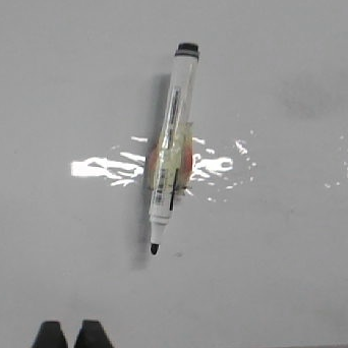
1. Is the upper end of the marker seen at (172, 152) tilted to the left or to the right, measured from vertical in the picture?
right
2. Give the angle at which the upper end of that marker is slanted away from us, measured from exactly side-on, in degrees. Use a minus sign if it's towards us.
3
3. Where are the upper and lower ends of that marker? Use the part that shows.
(189, 43) and (156, 254)
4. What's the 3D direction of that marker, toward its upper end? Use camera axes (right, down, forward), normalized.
(0.14, -0.99, 0.01)
